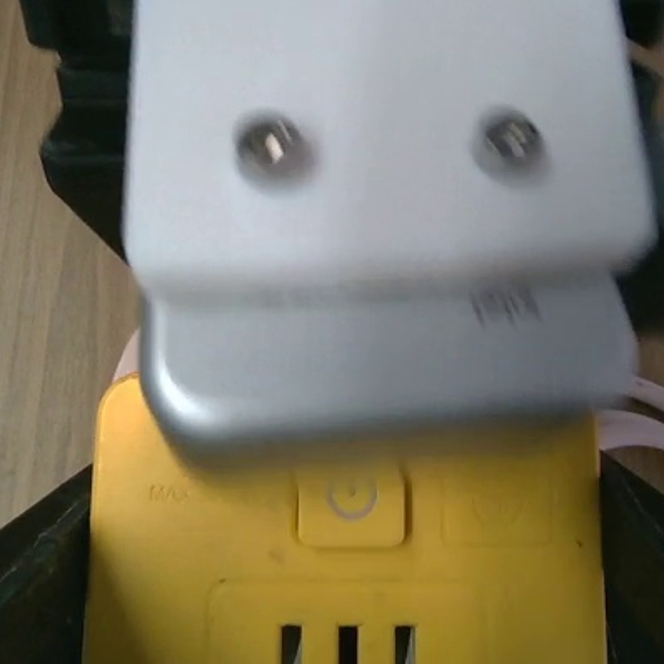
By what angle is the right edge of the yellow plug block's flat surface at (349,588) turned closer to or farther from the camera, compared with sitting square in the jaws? farther by 3 degrees
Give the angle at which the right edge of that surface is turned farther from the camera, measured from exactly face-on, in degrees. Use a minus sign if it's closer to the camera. 3
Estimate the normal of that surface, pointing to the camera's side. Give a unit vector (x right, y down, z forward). (0.03, -0.04, -1.00)
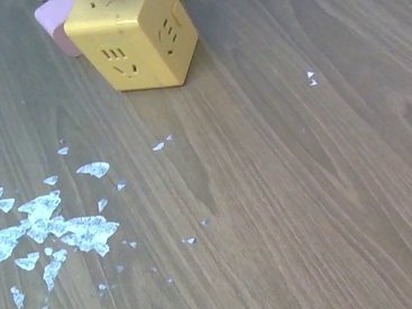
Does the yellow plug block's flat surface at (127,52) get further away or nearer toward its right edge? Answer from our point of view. nearer
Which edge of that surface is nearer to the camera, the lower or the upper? upper
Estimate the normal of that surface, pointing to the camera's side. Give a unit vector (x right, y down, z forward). (-0.22, 0.80, -0.55)
